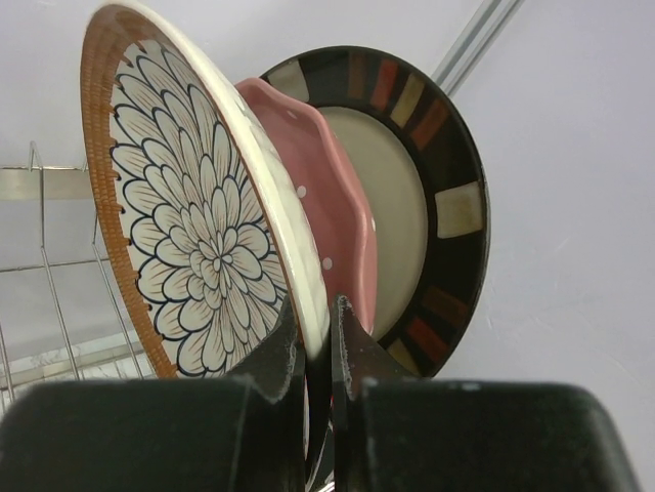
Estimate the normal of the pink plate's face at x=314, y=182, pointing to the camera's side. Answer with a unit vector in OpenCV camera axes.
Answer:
x=-0.65, y=0.03, z=-0.76
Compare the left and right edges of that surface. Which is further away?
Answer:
Left.
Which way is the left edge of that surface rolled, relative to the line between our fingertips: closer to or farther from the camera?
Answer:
Farther.
